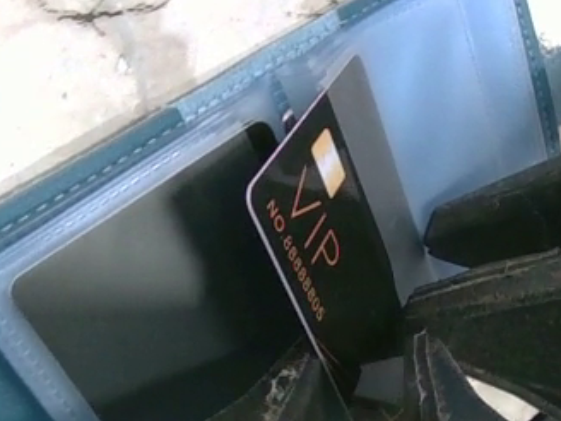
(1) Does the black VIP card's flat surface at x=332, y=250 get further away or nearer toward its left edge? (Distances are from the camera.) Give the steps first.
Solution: Normal (right, down, forward): (0.82, -0.03, -0.57)
Result: Nearer
